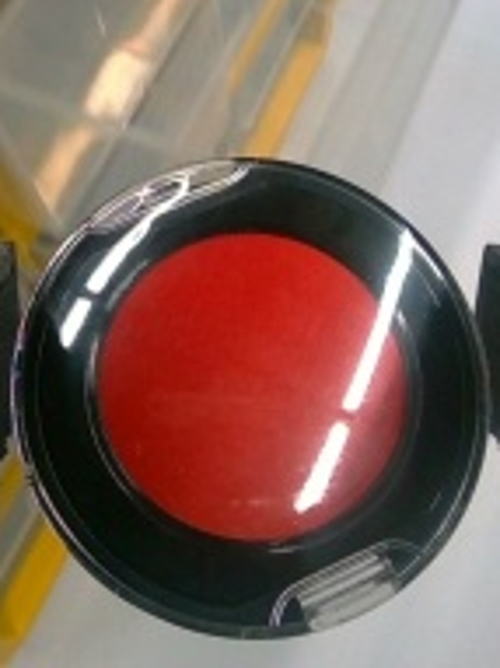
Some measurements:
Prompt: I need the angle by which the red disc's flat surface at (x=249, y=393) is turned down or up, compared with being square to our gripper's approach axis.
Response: Up by 34 degrees

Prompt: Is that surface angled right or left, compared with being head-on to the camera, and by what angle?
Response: Right by 5 degrees

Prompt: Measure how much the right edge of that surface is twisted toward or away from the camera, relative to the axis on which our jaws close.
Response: 0 degrees

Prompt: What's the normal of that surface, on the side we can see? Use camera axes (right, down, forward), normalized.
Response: (0.09, -0.17, -0.98)

